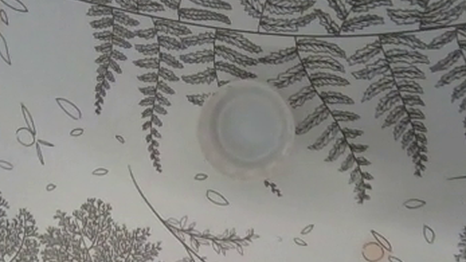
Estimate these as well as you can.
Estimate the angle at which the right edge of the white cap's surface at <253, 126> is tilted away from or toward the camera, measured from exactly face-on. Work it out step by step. Normal (right, down, forward): [-0.30, 0.08, -0.95]
Result: 16° toward.
